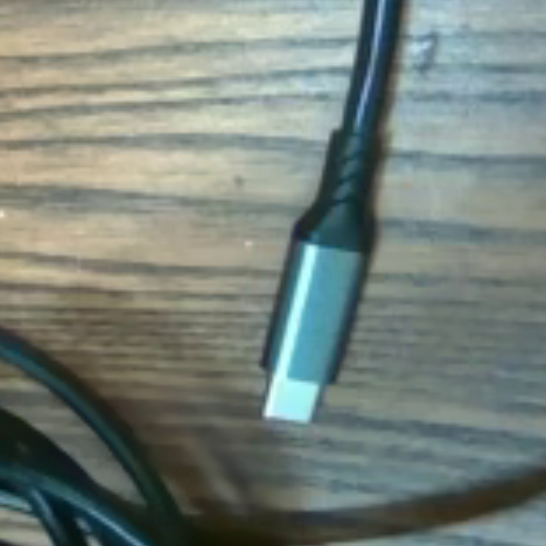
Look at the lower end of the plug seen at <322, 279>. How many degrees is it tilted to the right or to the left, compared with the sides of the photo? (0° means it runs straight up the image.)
15 degrees left
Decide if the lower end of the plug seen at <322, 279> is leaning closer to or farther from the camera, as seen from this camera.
farther
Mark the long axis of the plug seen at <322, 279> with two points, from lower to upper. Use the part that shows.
<284, 421> and <360, 133>
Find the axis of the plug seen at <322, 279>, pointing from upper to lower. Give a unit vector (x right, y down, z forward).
x=-0.23, y=0.95, z=0.22
